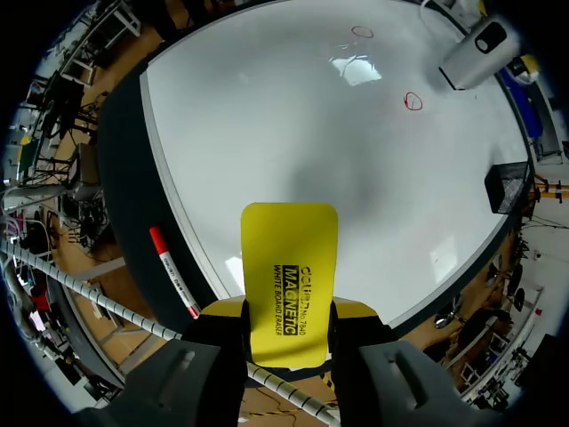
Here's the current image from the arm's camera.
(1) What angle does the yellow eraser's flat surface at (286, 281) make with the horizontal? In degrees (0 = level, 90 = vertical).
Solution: 4°.
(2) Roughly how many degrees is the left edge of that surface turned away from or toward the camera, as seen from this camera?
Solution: Away from the camera by 2°.
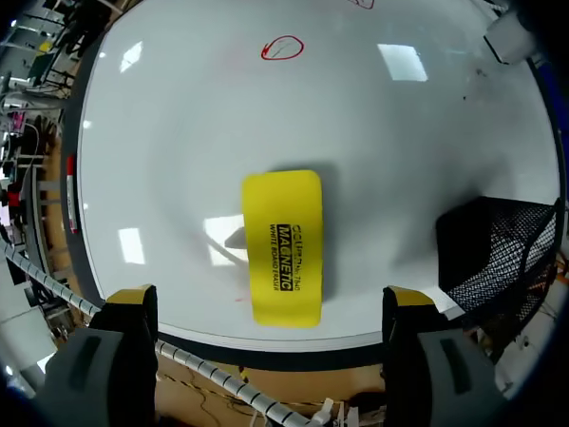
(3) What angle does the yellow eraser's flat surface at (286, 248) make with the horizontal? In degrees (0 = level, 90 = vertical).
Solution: 2°.
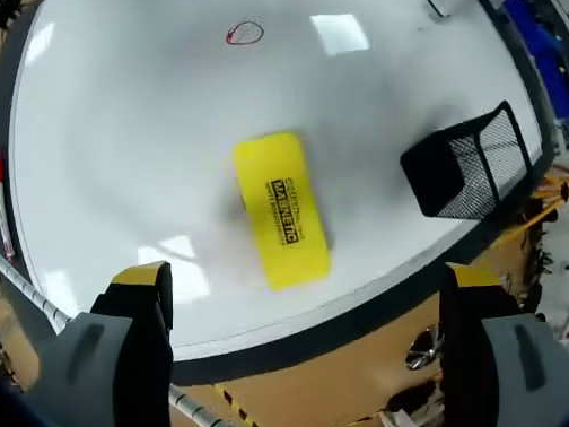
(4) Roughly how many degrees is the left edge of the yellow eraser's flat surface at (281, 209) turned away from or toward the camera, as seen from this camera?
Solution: Toward the camera by 6°.
